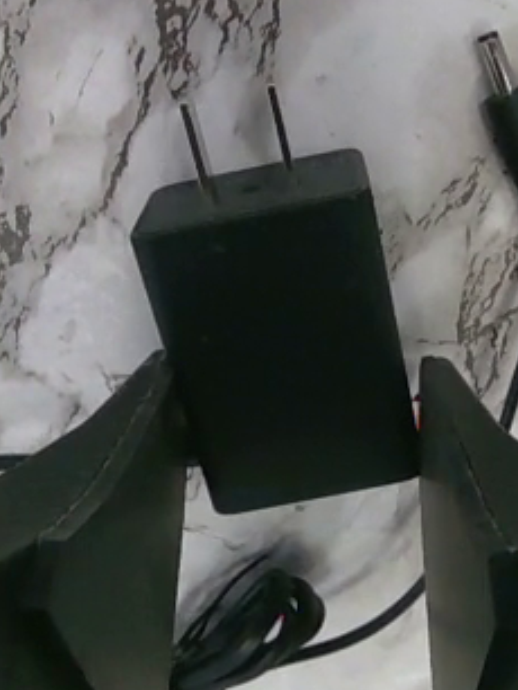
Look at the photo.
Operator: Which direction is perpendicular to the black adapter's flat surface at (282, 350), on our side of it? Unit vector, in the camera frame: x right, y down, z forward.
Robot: [-0.06, 0.44, -0.89]
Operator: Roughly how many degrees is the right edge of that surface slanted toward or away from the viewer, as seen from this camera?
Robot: 2° toward the viewer
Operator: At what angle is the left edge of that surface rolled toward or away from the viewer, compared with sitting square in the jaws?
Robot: 2° toward the viewer
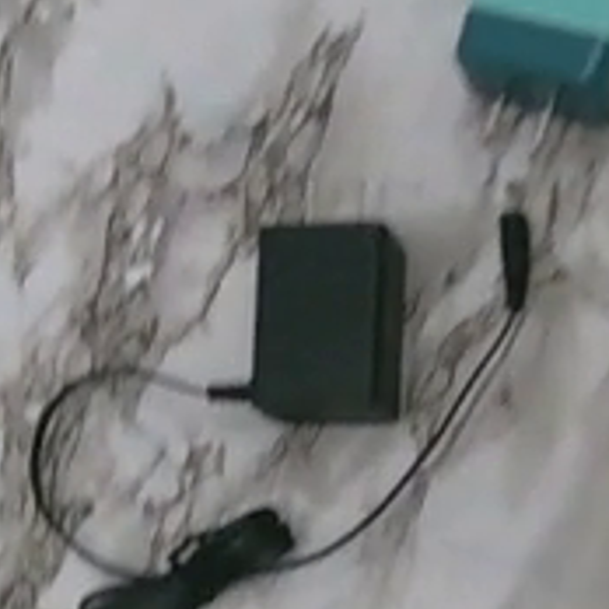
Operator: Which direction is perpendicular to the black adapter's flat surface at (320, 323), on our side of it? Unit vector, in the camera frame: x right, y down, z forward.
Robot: [-0.30, -0.27, -0.91]
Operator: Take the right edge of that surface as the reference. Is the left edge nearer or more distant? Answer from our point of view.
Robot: more distant
